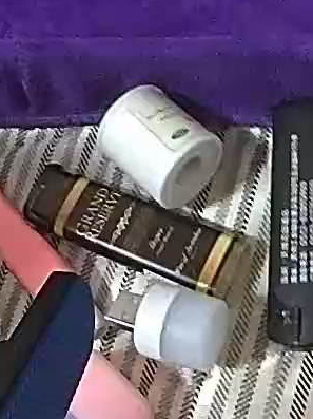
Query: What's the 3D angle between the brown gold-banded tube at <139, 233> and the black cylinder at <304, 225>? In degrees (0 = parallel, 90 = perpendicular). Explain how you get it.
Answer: Ends: left <28, 189>; right <252, 274>
Axis, right to left (right, down, forward): (-0.86, -0.30, 0.42)
Other ends: upper <302, 100>; lower <306, 349>
Other axis, lower to upper: (0.07, -0.95, 0.30)
Result: 69 deg
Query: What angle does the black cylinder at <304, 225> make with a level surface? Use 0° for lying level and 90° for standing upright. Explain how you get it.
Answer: Ends: upper <302, 100>; lower <306, 349>
Axis, lower to upper (right, down, forward): (0.07, -0.95, 0.30)
Up: (-0.29, -0.38, -0.88)
Result: 5 deg
